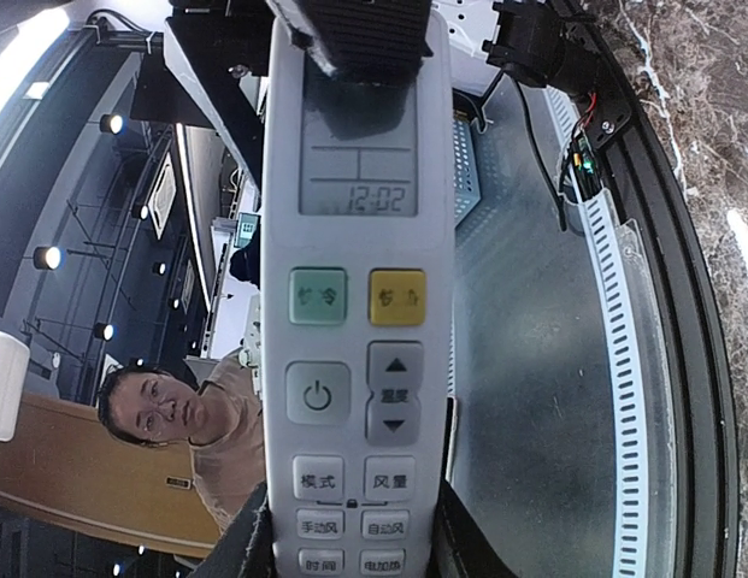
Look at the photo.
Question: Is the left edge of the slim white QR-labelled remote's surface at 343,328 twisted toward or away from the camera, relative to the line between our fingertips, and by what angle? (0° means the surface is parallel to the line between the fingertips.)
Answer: Toward by 1 deg

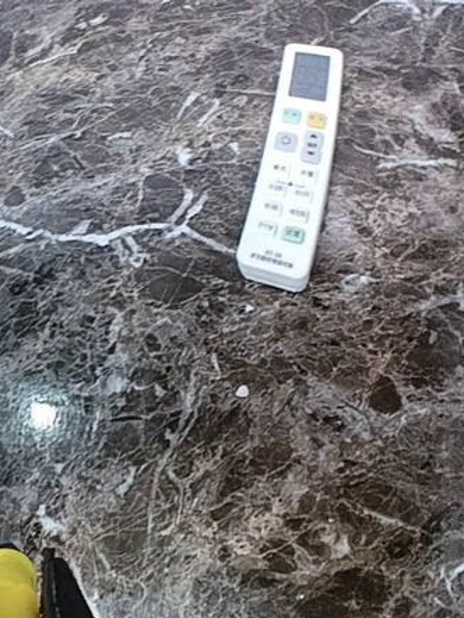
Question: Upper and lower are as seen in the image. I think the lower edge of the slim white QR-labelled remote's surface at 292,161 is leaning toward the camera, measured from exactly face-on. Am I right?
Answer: Yes

